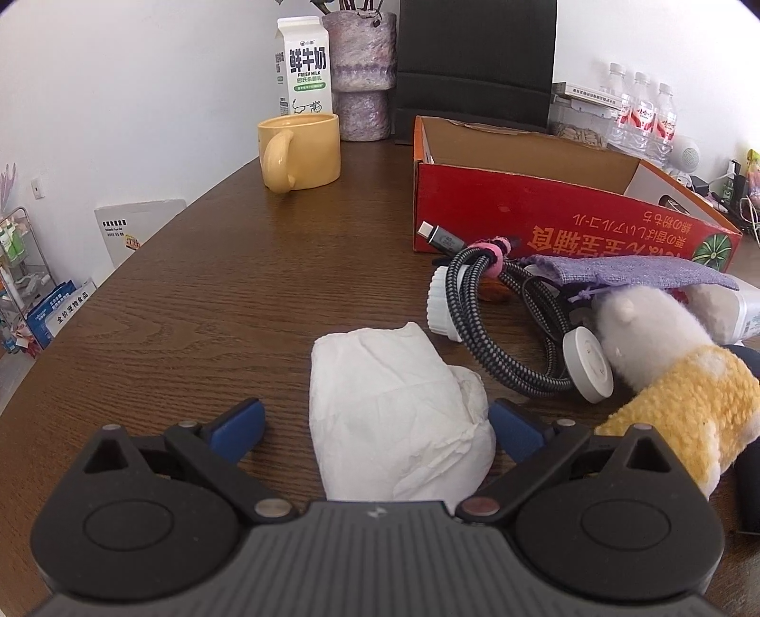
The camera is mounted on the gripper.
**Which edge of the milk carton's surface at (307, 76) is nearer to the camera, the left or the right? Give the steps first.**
Normal (right, down, forward): (0.47, 0.54, -0.69)
Result: left

